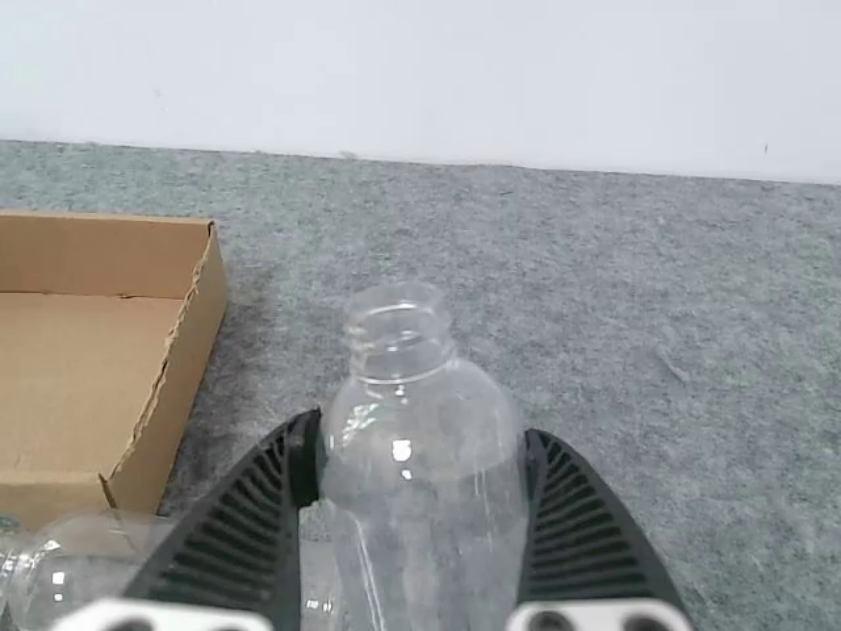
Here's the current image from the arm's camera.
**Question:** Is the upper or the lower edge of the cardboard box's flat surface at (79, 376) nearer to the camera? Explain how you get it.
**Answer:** Normal (right, down, forward): (0.06, -0.72, -0.70)
Result: Lower

